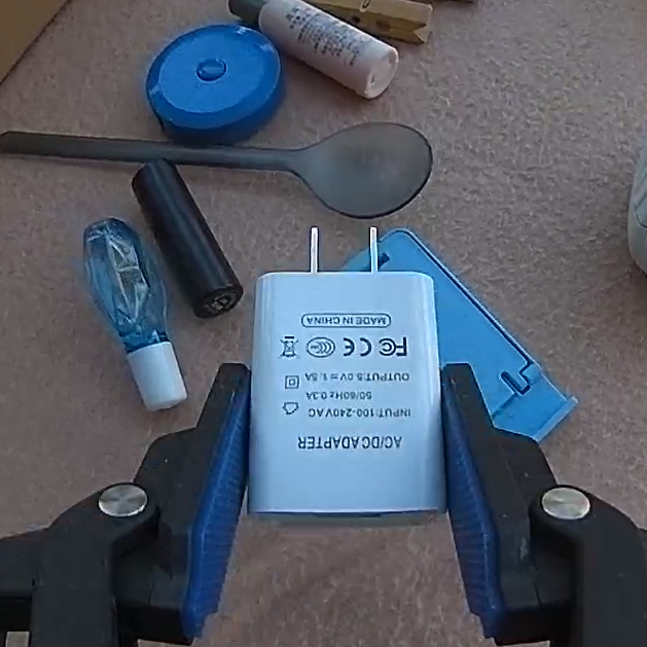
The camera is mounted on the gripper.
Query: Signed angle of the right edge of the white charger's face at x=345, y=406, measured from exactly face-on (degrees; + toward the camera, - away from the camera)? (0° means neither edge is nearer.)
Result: 0
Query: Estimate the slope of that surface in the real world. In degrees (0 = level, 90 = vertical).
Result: 4°
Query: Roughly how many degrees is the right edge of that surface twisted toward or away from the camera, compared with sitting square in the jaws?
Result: 0°
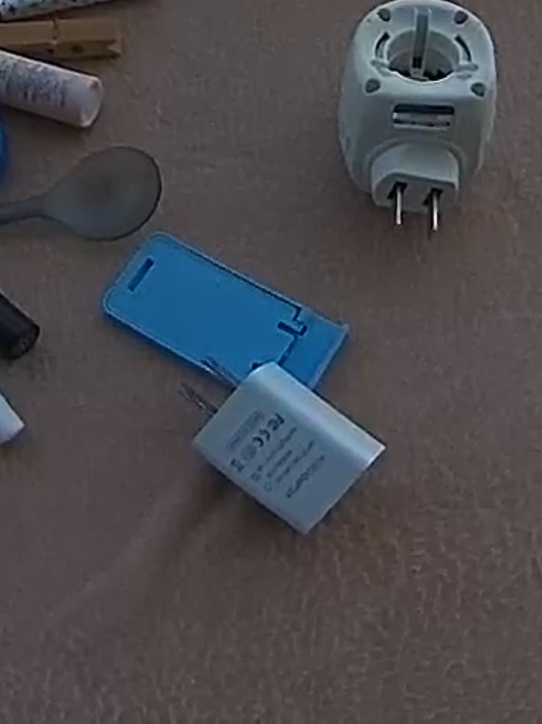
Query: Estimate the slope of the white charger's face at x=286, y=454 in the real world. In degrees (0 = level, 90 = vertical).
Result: 28°
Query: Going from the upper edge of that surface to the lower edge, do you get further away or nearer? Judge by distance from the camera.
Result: further away
